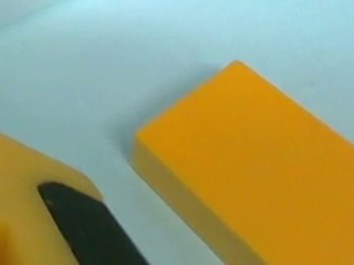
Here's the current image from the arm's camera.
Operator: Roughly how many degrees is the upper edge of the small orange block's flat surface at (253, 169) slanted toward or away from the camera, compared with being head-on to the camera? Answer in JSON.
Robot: {"direction": "away", "degrees": 28}
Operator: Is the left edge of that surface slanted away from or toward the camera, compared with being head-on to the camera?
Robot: Toward
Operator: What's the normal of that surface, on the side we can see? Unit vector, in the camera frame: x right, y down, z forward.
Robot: x=0.12, y=-0.49, z=-0.86
